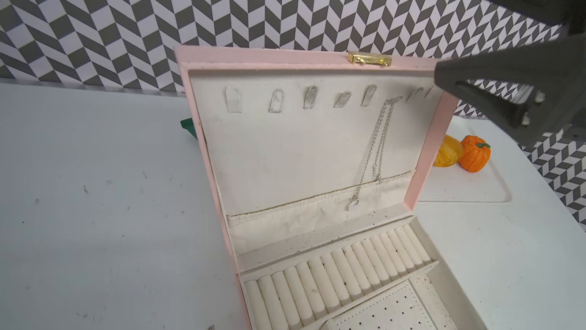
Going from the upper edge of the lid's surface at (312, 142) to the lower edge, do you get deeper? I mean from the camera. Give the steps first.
Normal (right, down, forward): [0.29, 0.59, -0.75]
Result: yep
